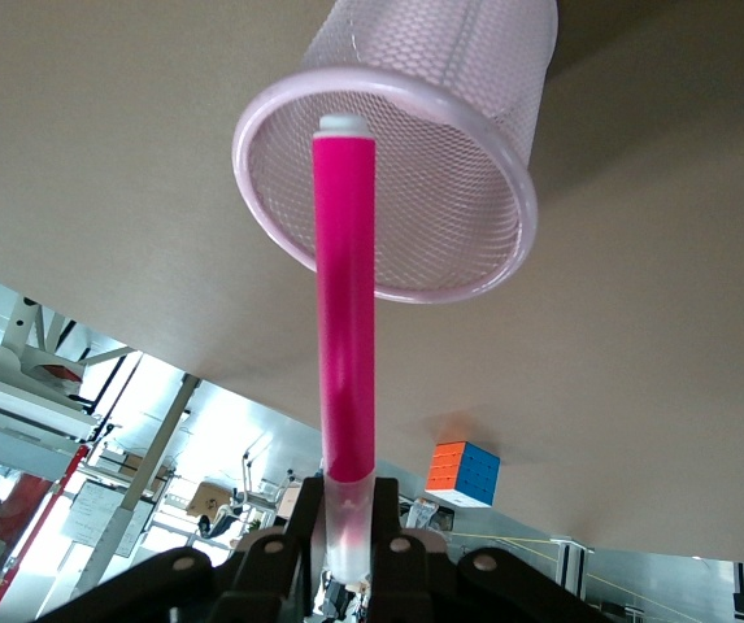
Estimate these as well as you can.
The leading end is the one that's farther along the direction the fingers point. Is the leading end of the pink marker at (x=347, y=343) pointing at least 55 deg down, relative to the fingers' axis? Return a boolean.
True
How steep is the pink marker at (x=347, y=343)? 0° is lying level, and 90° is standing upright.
36 deg
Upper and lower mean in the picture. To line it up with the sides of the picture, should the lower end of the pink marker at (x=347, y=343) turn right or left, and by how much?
Turn it left by 1 deg
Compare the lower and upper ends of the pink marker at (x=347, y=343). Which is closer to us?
The upper end
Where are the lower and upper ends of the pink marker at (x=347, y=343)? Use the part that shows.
(x=350, y=583) and (x=344, y=114)
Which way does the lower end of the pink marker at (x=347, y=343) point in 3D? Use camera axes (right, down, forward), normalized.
[-0.01, 0.92, 0.38]
